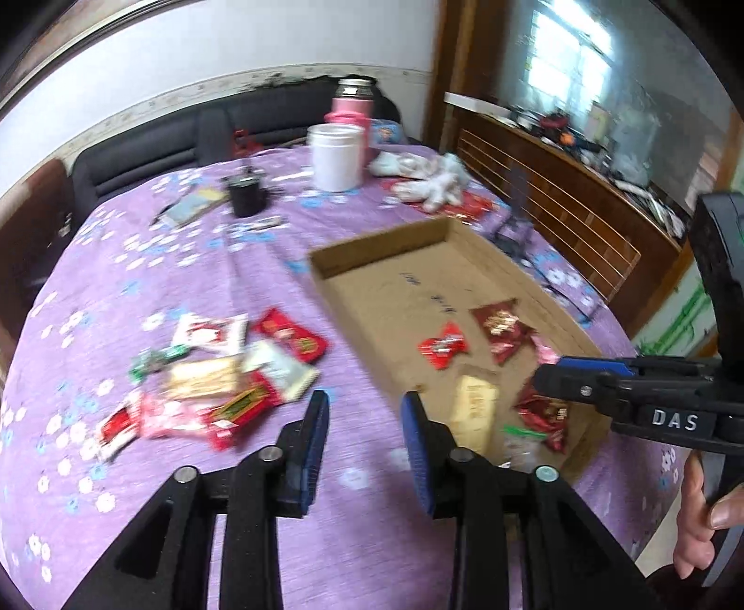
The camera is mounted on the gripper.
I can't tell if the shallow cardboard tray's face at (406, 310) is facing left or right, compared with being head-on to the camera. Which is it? right
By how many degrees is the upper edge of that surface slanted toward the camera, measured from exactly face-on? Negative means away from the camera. -42
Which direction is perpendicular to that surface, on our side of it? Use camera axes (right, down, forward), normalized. x=0.08, y=-0.67, z=-0.74
